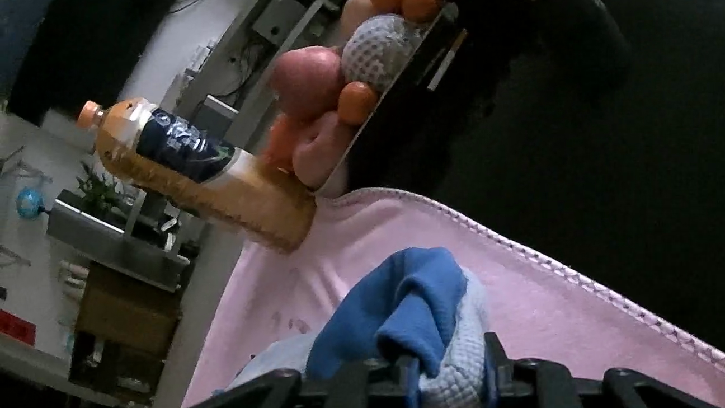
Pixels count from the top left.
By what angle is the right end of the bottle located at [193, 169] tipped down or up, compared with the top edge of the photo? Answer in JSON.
{"direction": "down", "degrees": 27}
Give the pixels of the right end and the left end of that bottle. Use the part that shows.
[310, 226] and [81, 110]
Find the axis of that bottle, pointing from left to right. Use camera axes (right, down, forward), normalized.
x=0.78, y=0.42, z=0.47
